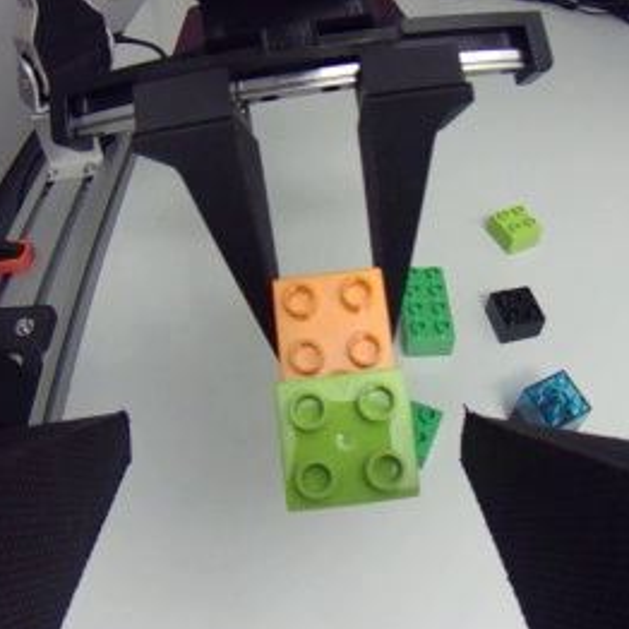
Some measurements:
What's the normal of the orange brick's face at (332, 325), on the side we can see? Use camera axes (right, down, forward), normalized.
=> [-0.02, -0.31, -0.95]
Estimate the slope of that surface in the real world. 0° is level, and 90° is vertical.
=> 21 degrees
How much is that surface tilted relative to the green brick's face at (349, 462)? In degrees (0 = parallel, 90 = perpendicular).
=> 2 degrees
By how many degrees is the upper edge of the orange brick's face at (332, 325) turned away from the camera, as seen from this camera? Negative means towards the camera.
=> 17
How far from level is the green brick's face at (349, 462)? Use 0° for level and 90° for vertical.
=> 23 degrees
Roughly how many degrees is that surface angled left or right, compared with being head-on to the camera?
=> right by 4 degrees
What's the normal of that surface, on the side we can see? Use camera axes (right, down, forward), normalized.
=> [0.00, -0.28, -0.96]
